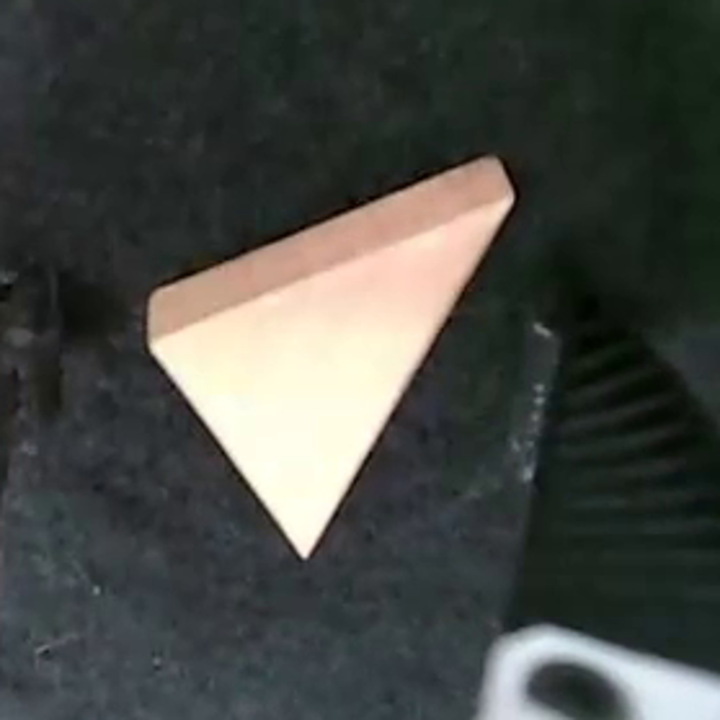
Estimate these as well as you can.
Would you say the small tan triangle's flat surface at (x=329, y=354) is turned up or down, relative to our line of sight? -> down
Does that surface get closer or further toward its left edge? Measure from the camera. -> closer
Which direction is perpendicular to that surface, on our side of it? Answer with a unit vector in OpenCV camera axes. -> x=0.15, y=0.69, z=-0.71
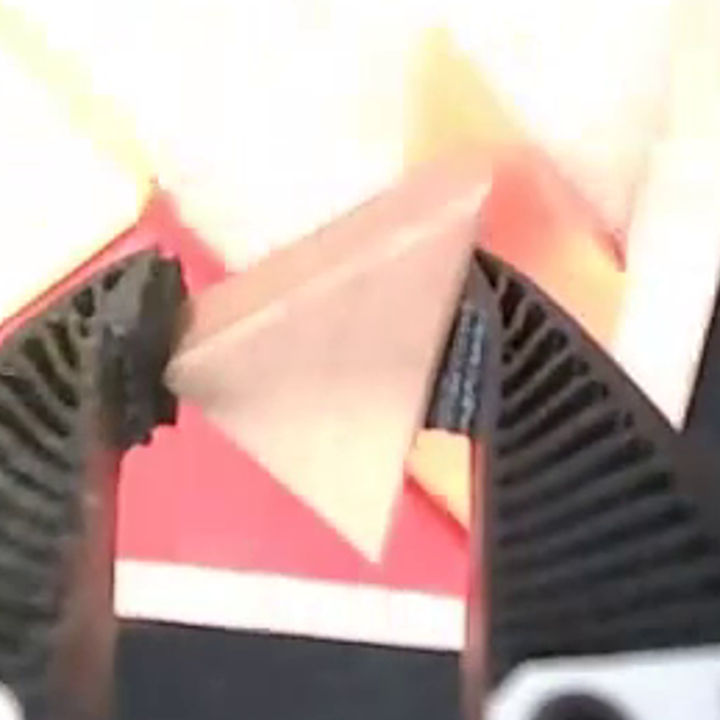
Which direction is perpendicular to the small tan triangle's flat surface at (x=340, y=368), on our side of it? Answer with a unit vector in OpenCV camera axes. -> x=0.03, y=0.54, z=-0.84
